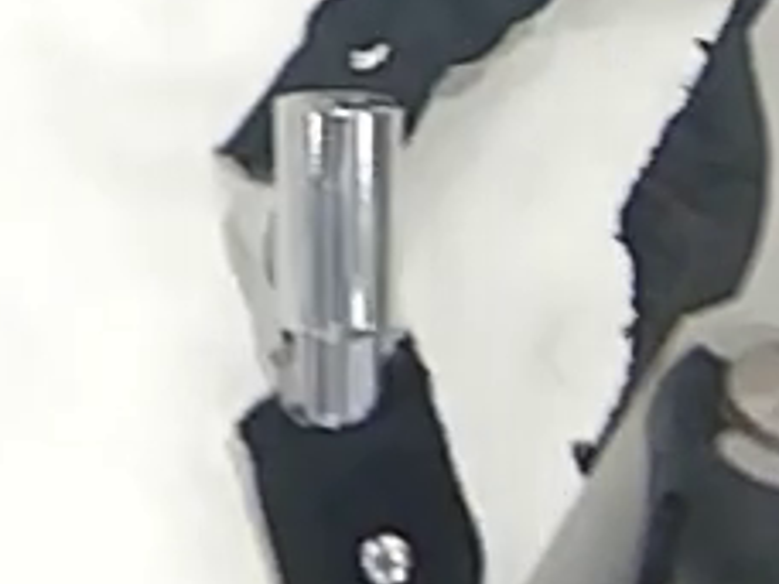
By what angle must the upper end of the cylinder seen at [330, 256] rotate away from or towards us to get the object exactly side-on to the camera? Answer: turn it away from us by 4°
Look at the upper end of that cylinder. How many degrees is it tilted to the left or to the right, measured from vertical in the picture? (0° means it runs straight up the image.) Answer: to the right by 1°
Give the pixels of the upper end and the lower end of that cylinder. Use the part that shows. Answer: [333, 94] and [326, 424]
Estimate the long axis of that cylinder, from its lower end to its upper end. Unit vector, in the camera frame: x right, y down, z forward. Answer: (0.04, -0.99, -0.09)
